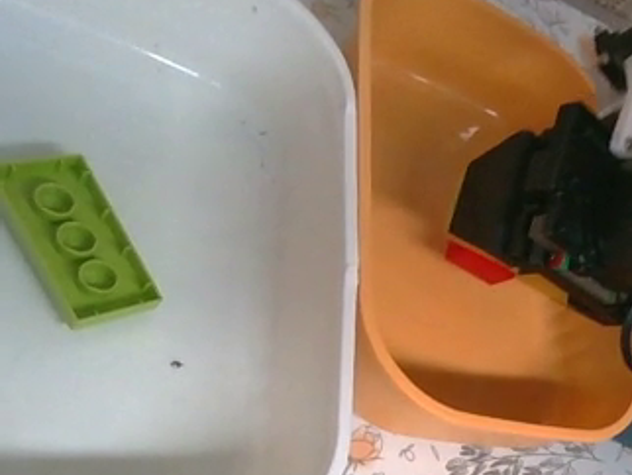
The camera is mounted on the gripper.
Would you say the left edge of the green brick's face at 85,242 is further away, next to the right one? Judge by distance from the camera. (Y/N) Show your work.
Normal (right, down, forward): x=0.42, y=-0.39, z=-0.82
Result: N
